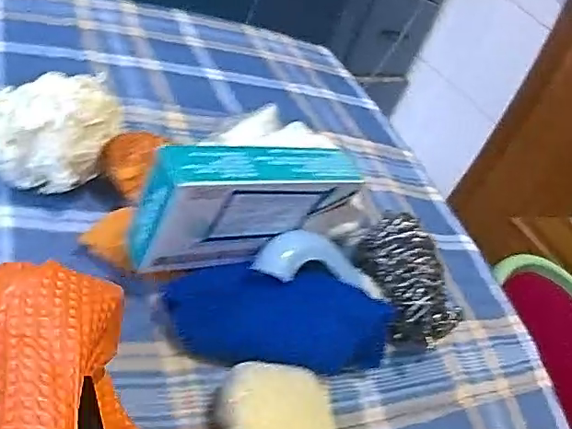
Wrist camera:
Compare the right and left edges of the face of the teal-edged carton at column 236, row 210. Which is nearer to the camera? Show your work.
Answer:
Normal (right, down, forward): x=0.46, y=0.71, z=-0.53
Result: the left edge
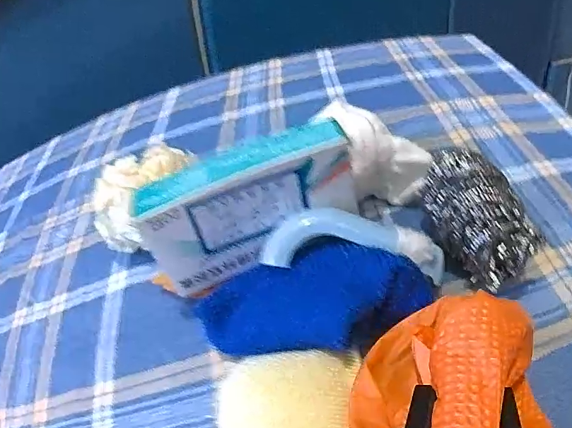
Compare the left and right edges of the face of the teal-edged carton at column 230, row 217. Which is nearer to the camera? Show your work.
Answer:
Normal (right, down, forward): x=0.22, y=0.58, z=-0.79
Result: the left edge
